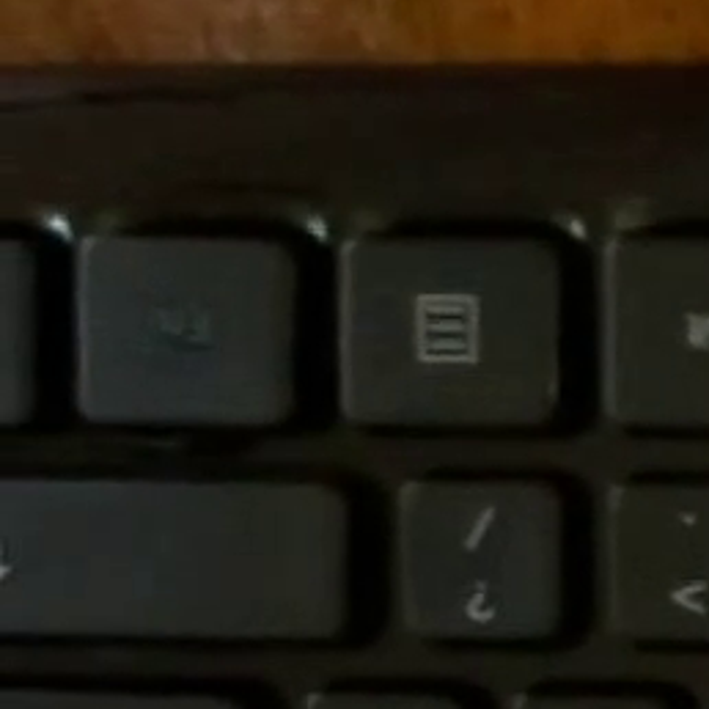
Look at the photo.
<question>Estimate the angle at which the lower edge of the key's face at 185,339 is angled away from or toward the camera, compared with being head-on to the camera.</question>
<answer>Toward by 3°.</answer>
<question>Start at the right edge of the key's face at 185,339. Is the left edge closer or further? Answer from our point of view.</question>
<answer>Further.</answer>
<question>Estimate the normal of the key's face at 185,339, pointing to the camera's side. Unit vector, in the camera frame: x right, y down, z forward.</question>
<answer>x=-0.61, y=-0.03, z=-0.79</answer>
